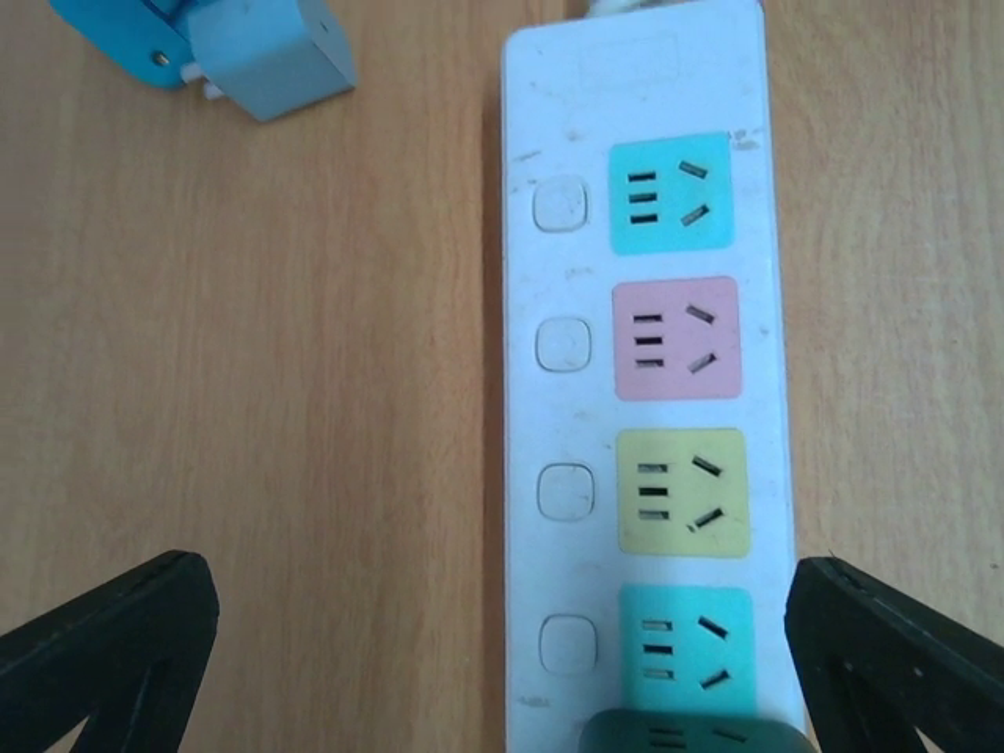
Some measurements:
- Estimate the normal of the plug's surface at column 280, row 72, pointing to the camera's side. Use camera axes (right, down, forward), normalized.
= [0.23, 0.96, -0.16]
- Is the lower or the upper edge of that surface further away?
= Lower
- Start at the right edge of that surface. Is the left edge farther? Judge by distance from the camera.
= No
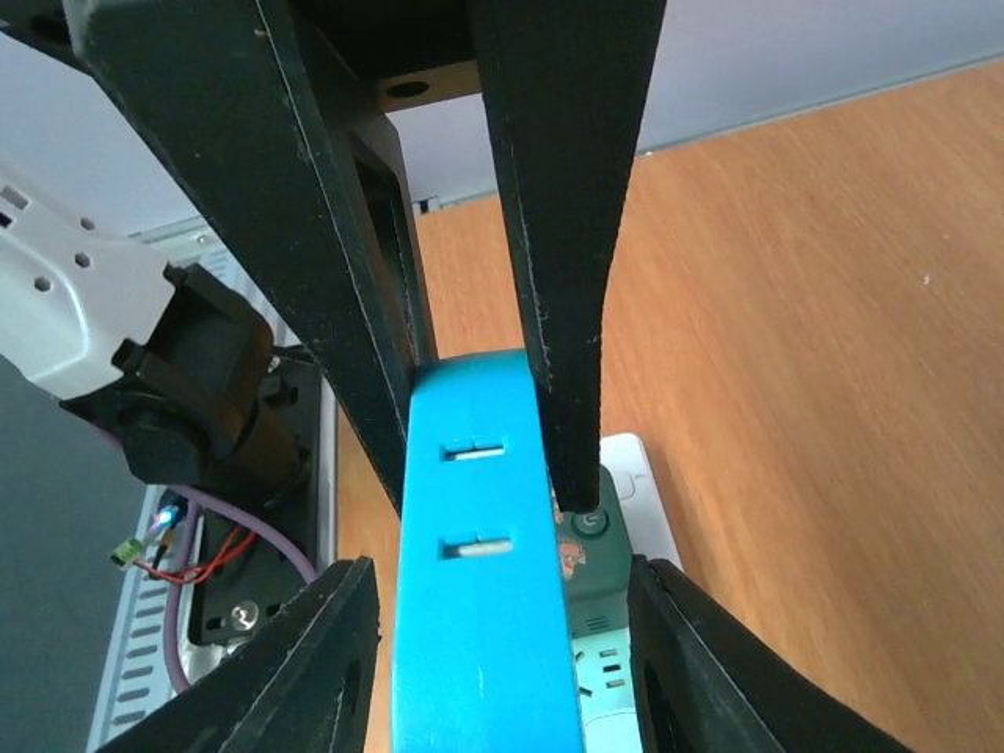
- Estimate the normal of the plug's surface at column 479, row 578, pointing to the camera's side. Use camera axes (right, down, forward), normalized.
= [-0.12, -0.73, -0.67]
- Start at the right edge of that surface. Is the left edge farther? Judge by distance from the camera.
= Yes
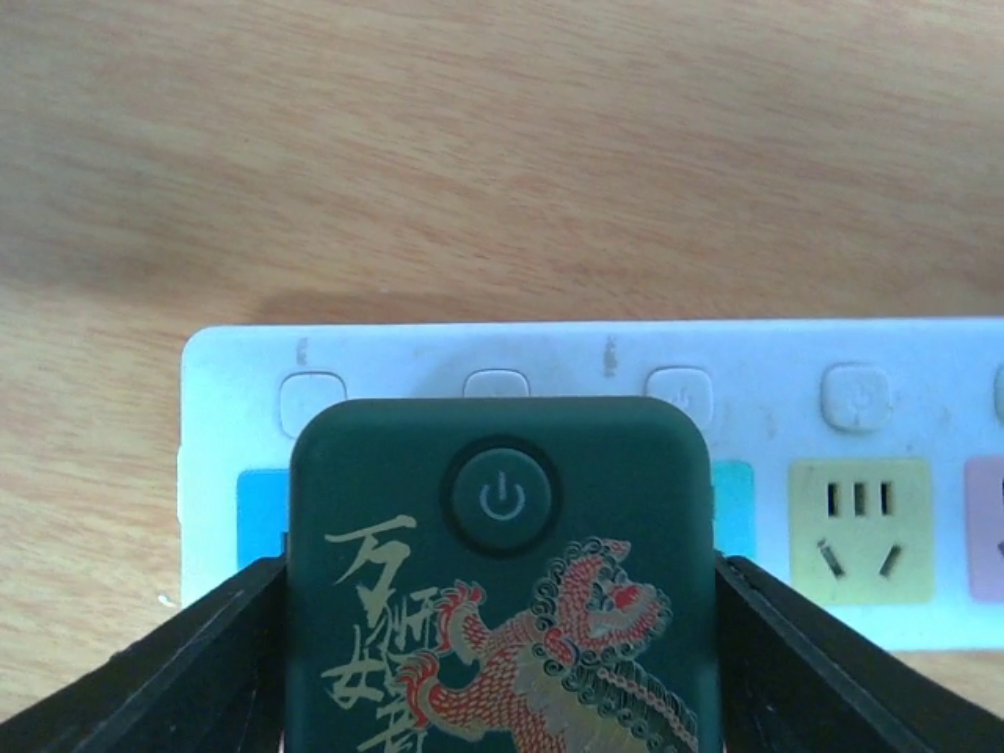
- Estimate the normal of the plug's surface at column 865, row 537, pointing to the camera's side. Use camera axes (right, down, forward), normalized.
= [0.02, -0.04, -1.00]
